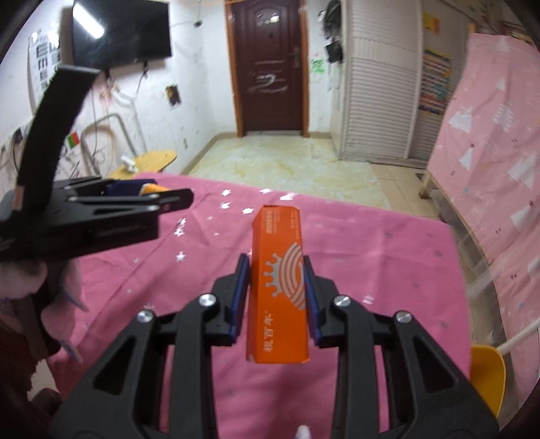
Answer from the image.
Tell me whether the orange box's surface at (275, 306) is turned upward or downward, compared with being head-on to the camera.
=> Upward.
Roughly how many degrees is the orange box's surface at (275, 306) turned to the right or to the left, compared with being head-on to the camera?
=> To the right by 8 degrees.
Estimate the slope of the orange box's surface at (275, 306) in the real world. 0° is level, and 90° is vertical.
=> 16 degrees.
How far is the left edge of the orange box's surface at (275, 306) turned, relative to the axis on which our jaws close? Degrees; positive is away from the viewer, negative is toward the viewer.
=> -7
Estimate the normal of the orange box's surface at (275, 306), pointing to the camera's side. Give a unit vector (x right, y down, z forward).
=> [0.11, -0.55, -0.83]
